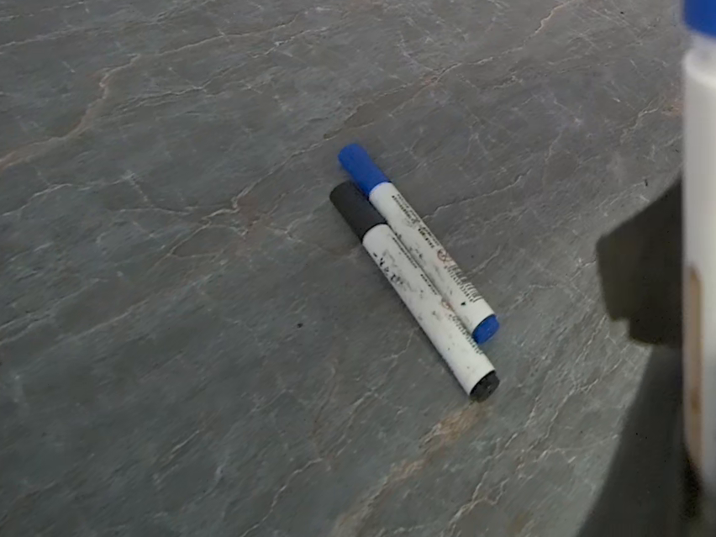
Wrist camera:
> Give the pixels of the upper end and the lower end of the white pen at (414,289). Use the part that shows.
(339,185) and (491,394)
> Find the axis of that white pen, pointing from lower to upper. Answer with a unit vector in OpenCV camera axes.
(-0.51, -0.71, 0.49)
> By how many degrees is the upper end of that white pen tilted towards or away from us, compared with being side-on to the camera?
Away from us by 26 degrees
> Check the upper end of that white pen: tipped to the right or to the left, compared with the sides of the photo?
To the left
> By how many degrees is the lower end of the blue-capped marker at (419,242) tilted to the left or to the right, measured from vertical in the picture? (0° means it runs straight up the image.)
To the right by 38 degrees
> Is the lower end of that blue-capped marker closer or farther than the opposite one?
Closer
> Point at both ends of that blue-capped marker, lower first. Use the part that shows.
(492,336) and (345,146)
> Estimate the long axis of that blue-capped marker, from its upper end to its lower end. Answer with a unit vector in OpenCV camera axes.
(0.51, 0.70, -0.50)
